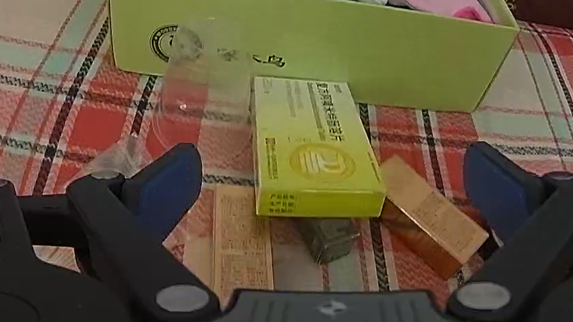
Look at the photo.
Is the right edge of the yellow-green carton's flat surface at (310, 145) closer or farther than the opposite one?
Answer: farther
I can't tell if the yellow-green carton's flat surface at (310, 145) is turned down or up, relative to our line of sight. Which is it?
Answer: up
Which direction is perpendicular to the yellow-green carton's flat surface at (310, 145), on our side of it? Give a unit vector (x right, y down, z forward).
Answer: [0.12, -0.79, -0.60]
